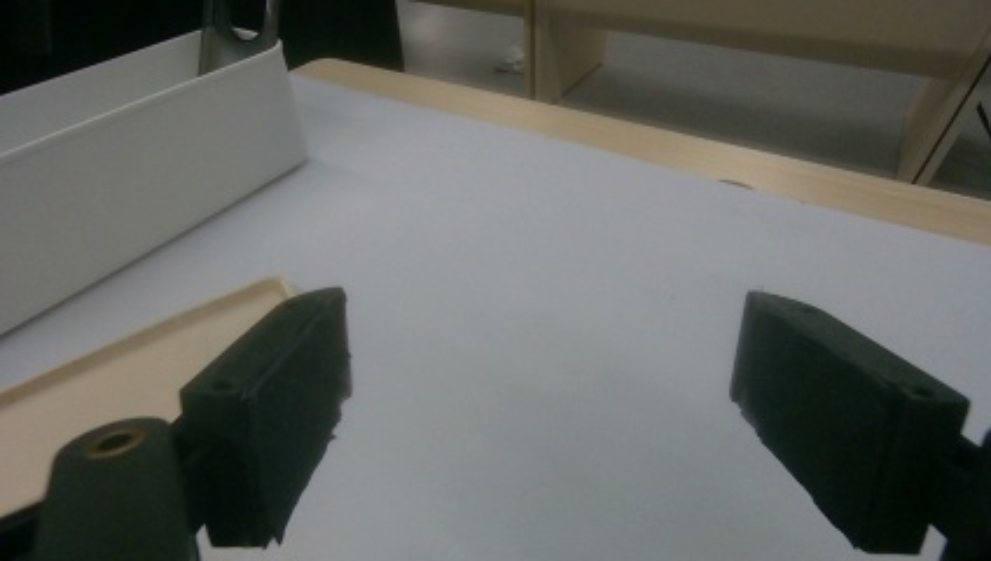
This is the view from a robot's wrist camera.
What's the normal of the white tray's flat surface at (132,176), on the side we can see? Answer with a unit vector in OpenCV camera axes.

x=0.81, y=0.39, z=-0.44

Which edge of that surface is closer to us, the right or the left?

left

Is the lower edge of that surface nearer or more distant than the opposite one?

more distant

